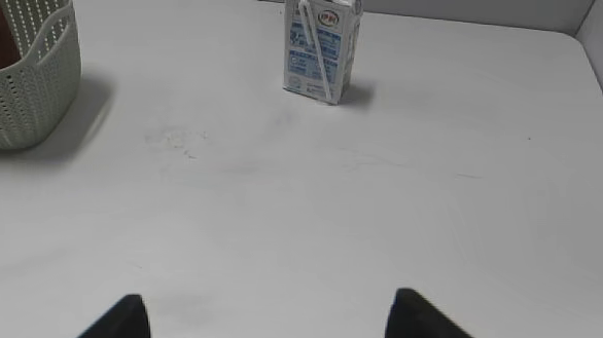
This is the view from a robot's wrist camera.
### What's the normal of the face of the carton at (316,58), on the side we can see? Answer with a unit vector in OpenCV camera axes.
[-0.43, 0.62, -0.65]

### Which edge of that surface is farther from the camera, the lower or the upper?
Lower.

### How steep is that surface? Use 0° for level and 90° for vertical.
89°.

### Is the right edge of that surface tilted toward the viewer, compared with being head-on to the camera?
Yes.

